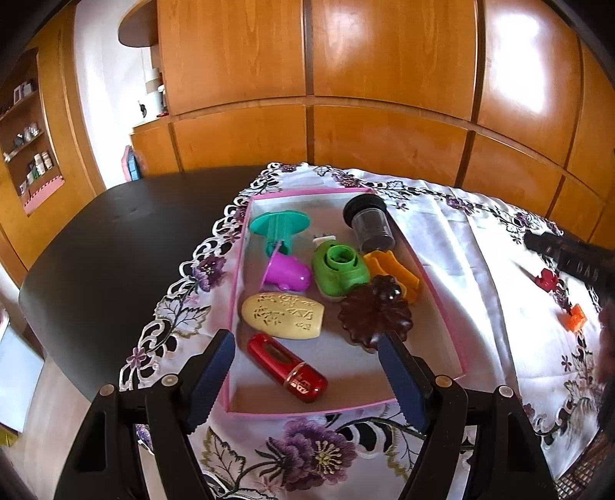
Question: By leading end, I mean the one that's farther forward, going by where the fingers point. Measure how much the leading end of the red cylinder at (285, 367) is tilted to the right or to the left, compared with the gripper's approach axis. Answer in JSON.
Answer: {"direction": "left", "degrees": 50}

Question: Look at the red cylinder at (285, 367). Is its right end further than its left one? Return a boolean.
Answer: False

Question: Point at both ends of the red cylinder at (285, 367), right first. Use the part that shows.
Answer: (319, 397) and (252, 336)

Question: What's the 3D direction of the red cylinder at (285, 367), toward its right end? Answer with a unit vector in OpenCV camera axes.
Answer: [0.73, 0.44, -0.53]

